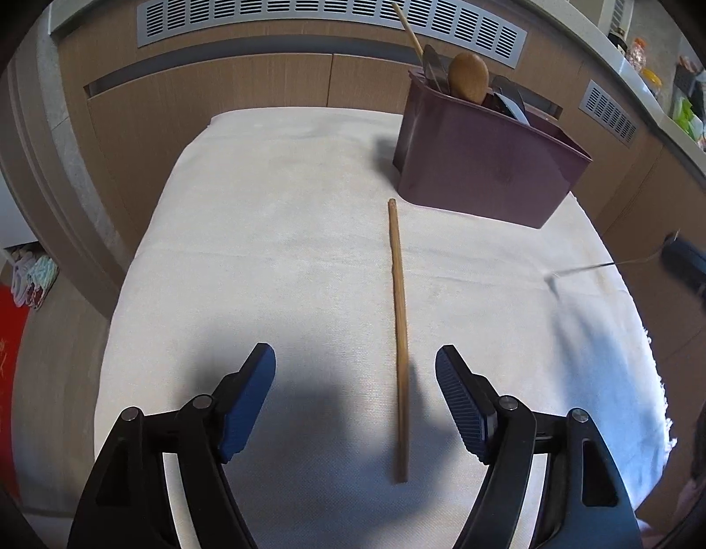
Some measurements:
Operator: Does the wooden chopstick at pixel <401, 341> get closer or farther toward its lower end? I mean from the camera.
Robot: Closer.
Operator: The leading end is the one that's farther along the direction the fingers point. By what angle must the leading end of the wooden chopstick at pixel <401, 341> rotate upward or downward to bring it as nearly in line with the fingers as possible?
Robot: Turn it 40 degrees down.
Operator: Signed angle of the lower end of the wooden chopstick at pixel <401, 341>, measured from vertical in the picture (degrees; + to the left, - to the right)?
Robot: -2
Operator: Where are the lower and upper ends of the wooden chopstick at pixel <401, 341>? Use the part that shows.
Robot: <402, 482> and <391, 198>
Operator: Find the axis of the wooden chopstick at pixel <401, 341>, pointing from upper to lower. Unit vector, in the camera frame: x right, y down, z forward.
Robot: [-0.04, 0.82, -0.57]
